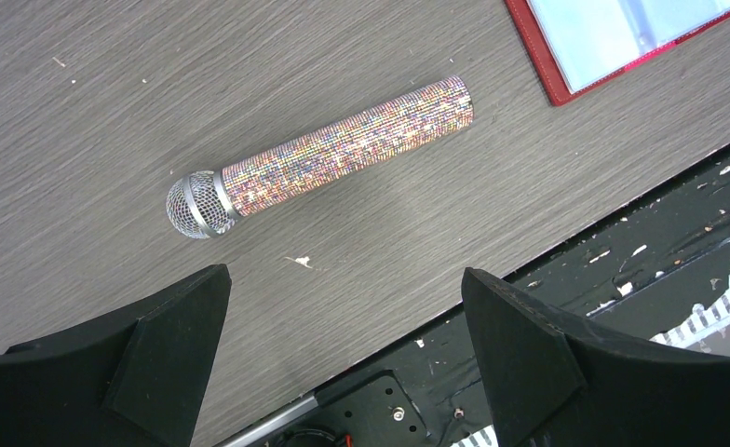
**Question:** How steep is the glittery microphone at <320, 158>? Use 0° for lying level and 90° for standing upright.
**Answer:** 2 degrees

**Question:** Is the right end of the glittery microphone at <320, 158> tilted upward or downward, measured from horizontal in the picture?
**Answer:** upward

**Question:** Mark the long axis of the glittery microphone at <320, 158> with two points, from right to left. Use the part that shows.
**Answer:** <470, 97> and <169, 219>

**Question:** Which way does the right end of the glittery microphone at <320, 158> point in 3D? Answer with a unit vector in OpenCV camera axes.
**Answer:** x=0.93, y=-0.37, z=0.02

